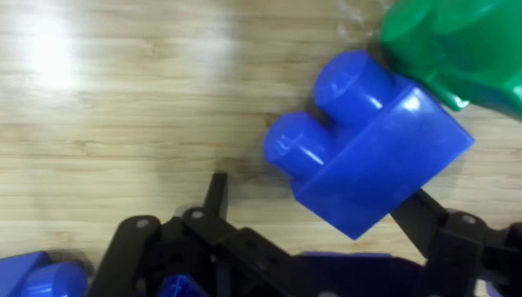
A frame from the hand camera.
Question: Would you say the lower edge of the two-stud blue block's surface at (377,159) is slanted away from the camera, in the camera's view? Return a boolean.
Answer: True

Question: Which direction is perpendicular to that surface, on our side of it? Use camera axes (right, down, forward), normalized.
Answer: [-0.01, 0.43, -0.90]

